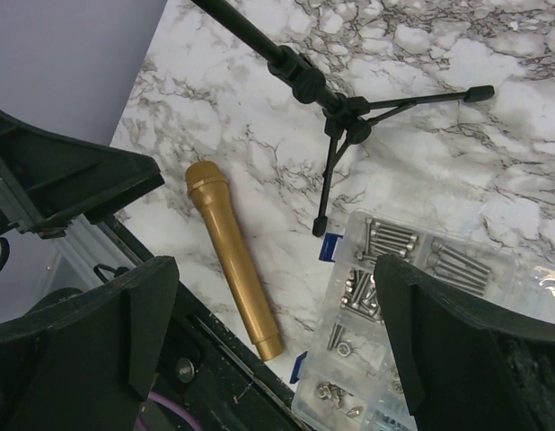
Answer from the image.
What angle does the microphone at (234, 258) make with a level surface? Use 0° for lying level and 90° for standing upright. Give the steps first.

Ends: upper (199, 161); lower (271, 358)
Axis, lower to upper (right, down, forward): x=-0.36, y=-0.90, z=0.24
Up: x=-0.53, y=-0.08, z=-0.84
Result: 4 degrees

